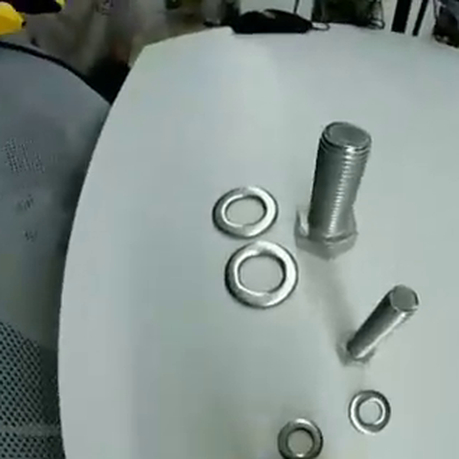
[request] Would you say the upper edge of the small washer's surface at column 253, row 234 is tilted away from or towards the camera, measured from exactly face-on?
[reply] away
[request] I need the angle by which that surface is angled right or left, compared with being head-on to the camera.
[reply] left by 6 deg
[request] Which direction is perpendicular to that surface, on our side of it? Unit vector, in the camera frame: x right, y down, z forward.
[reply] (-0.15, -0.60, -0.78)
